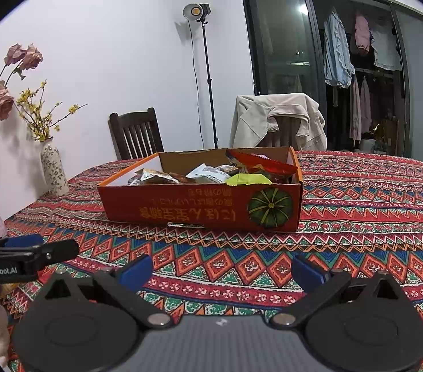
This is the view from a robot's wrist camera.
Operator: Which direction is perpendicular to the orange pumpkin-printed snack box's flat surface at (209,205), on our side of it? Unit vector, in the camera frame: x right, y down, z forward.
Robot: [-0.27, 0.43, -0.86]
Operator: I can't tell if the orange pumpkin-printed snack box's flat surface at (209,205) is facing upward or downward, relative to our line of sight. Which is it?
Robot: down
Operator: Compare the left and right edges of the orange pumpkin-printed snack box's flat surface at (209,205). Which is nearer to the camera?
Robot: right
